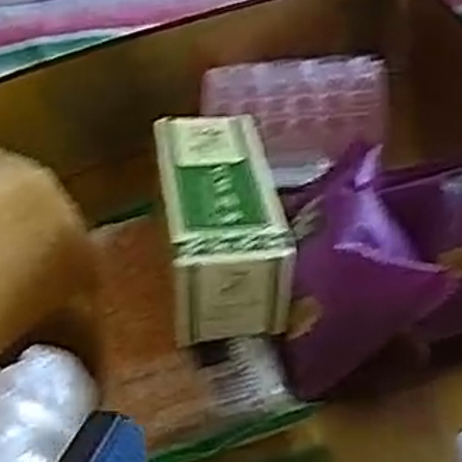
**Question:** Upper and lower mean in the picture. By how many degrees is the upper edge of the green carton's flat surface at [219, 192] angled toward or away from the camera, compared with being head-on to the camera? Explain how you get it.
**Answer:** Normal (right, down, forward): x=0.05, y=-0.77, z=-0.64
Result: 53 degrees away

